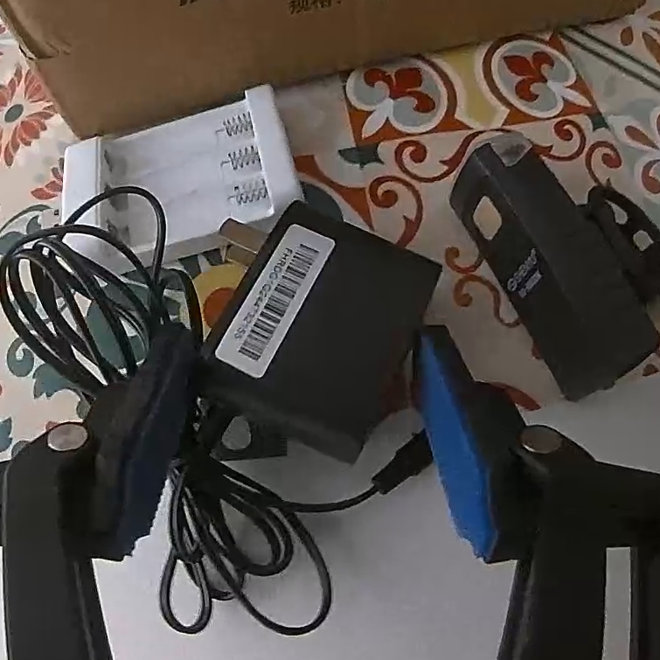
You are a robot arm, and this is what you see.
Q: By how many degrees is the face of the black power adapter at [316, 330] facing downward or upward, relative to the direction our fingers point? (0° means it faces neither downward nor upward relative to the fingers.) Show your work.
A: Normal (right, down, forward): x=0.08, y=-0.22, z=-0.97
Fingers: x=-0.06, y=-0.48, z=0.87
Result: 42 degrees upward
